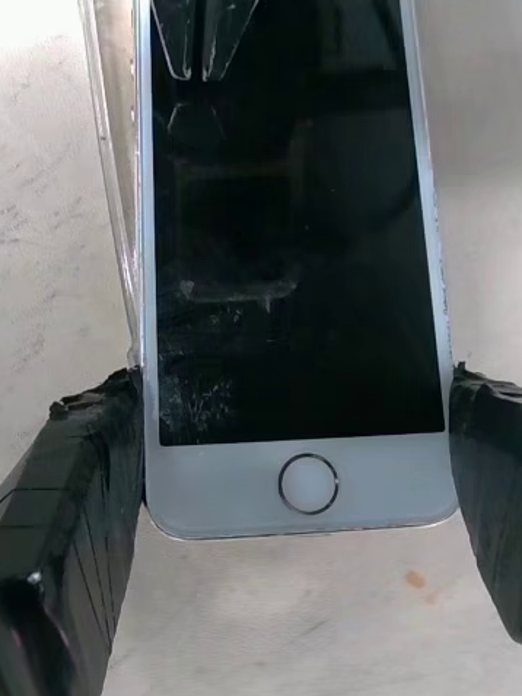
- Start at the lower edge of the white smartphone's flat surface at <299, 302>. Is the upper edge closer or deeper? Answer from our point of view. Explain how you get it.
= Normal (right, down, forward): (0.05, -0.12, -0.99)
Result: deeper
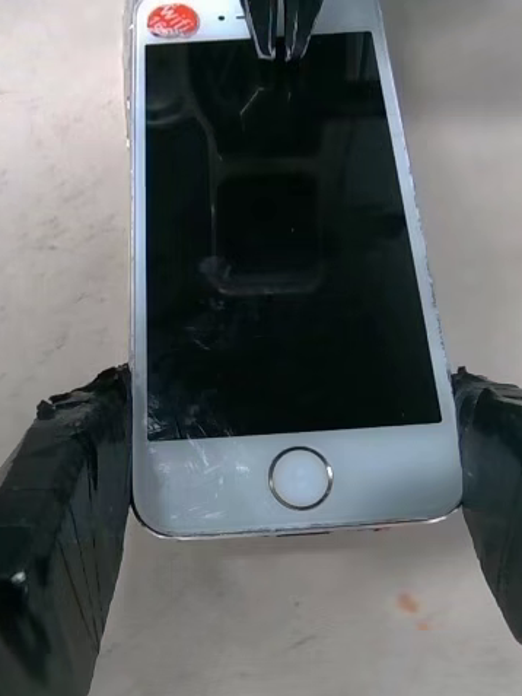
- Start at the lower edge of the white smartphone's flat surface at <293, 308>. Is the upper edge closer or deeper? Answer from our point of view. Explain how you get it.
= Normal (right, down, forward): (0.01, -0.31, -0.95)
Result: deeper
